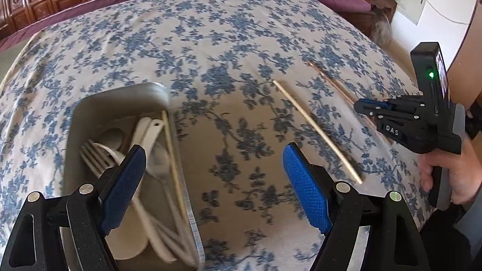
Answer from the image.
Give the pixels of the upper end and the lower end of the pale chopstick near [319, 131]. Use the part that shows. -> [273, 80] and [362, 183]
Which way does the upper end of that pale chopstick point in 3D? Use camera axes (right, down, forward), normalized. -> [-0.51, -0.75, 0.42]
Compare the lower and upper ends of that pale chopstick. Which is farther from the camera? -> The upper end.
